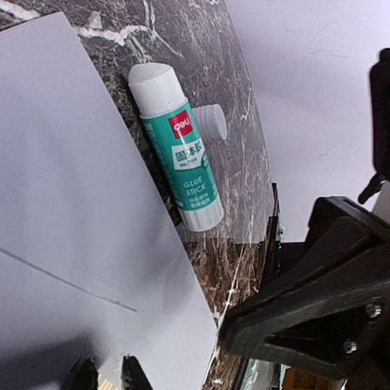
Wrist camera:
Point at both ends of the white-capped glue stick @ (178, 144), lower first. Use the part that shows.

(206, 230) and (145, 61)

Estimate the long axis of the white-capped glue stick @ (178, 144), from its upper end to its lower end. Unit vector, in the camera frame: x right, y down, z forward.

(0.26, 0.82, 0.51)

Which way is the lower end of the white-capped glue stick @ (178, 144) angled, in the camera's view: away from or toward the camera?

Away from the camera

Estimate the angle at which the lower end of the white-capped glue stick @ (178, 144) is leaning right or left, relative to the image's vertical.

Right by 20°

